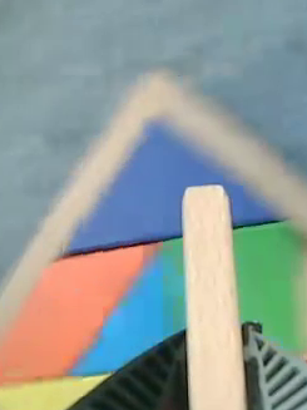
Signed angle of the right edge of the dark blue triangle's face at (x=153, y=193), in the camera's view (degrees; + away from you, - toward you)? -24
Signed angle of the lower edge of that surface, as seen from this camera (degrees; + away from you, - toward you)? -6
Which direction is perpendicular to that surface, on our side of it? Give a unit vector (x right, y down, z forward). x=-0.41, y=-0.08, z=-0.91
